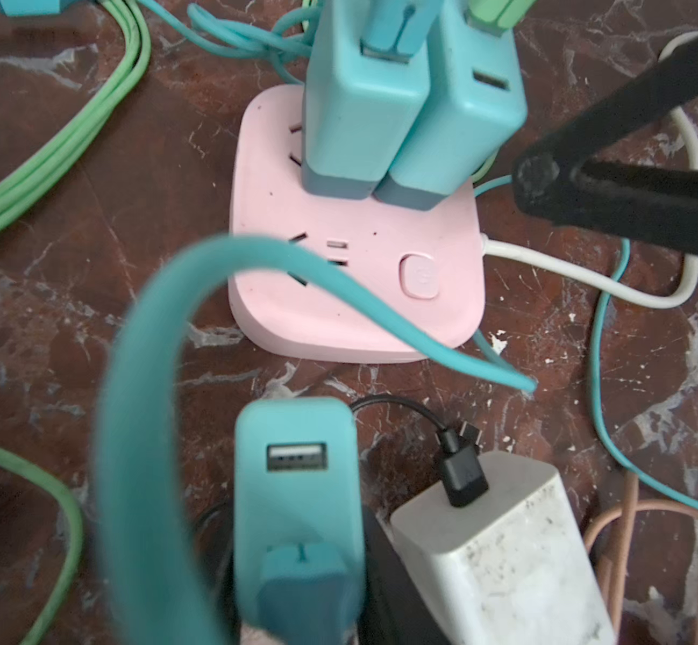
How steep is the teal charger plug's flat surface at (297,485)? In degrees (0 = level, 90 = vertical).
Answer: 13 deg
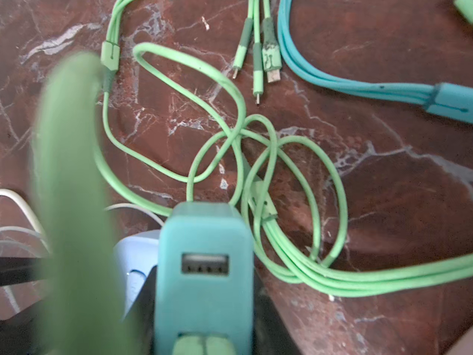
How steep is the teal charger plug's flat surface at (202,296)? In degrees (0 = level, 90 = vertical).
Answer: 23 deg
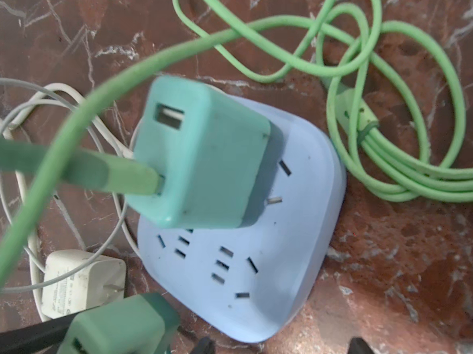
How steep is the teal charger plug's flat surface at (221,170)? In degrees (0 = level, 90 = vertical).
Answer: 84 deg
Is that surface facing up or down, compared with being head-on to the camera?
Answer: down
